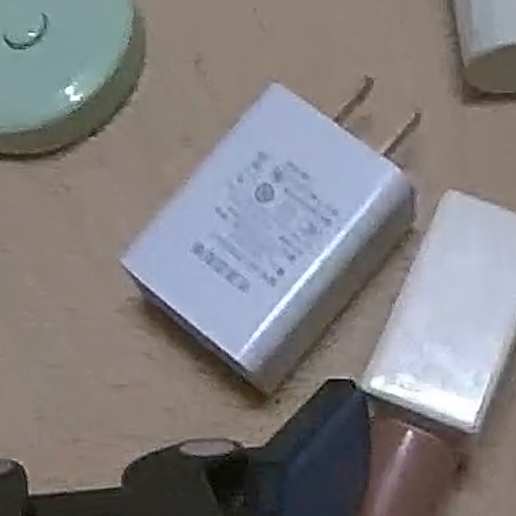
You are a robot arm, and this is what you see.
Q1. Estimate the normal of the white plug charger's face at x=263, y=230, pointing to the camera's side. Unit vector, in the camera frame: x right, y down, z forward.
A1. (-0.14, -0.33, -0.93)

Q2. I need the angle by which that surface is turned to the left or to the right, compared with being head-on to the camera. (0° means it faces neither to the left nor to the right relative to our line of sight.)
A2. 9 degrees to the left

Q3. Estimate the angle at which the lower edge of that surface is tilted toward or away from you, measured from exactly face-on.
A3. 21 degrees toward me

